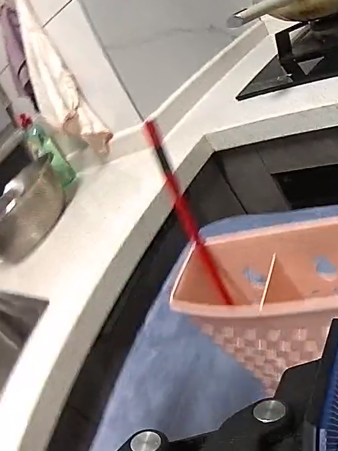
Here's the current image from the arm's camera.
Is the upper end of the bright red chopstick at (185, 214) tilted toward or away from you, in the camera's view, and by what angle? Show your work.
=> Ends: upper (147, 120); lower (229, 306)
Axis, lower to upper (right, down, forward): x=-0.43, y=-0.89, z=-0.15
Result: Toward by 9 deg
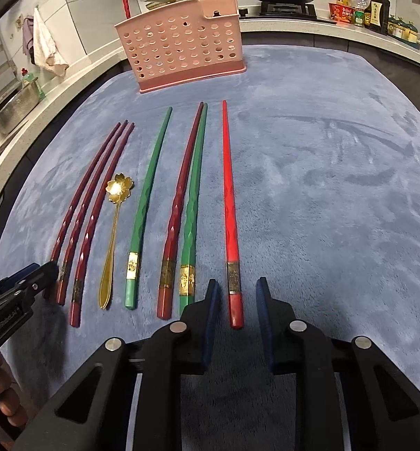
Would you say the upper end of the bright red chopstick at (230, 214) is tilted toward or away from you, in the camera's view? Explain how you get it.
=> Ends: upper (224, 100); lower (237, 329)
Axis, lower to upper (right, down, forward): x=0.00, y=-0.86, z=0.52
Result: Away
